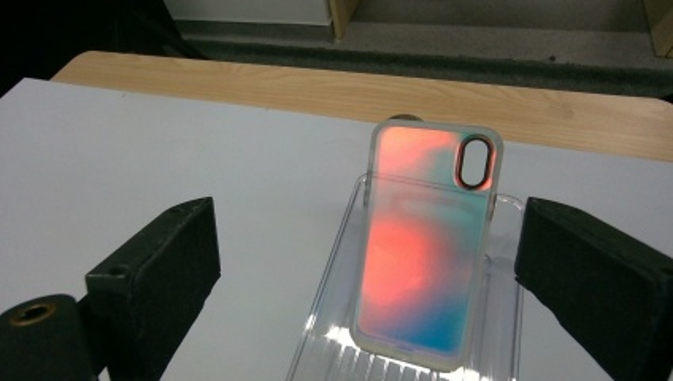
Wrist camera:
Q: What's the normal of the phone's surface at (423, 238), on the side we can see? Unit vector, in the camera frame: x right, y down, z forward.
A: [-0.30, 0.07, -0.95]
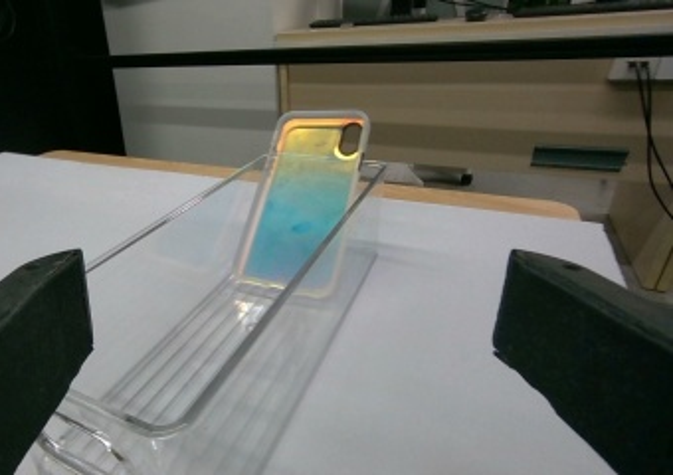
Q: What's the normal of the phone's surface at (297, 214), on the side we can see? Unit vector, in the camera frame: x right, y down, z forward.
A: [-0.18, -0.35, -0.92]
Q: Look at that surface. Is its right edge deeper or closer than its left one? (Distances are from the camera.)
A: closer
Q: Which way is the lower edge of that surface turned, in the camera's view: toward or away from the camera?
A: toward
